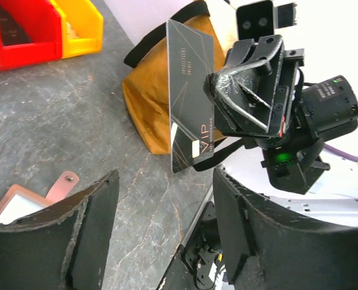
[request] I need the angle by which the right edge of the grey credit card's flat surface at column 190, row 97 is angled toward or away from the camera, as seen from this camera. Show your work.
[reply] Normal (right, down, forward): [0.83, 0.06, -0.56]
Result: away by 59 degrees
